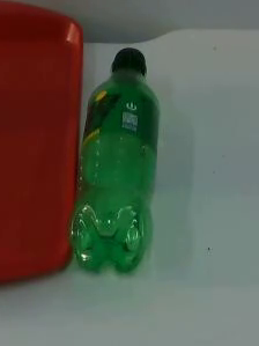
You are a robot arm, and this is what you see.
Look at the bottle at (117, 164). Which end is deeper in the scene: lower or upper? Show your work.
Ends: lower (108, 272); upper (127, 48)
Axis, upper to lower (right, down, forward): (-0.05, 0.72, -0.69)
Result: Upper
